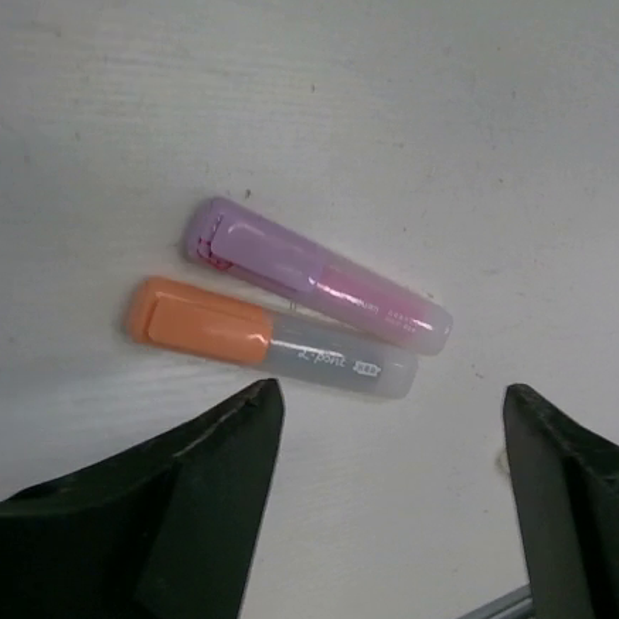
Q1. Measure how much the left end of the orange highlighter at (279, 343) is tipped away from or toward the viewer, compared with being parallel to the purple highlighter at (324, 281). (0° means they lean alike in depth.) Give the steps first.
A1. Ends: left (130, 304); right (414, 378)
Axis, right to left (right, down, forward): x=-0.81, y=-0.26, z=-0.52
Other ends: left (193, 217); right (446, 340)
Other axis, right to left: x=-0.79, y=-0.34, z=-0.51
Result: 0°

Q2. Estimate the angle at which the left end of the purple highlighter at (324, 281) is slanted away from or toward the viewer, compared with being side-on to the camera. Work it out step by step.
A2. Ends: left (193, 217); right (446, 340)
Axis, right to left (right, down, forward): x=-0.79, y=-0.34, z=-0.51
Result: 33° toward the viewer

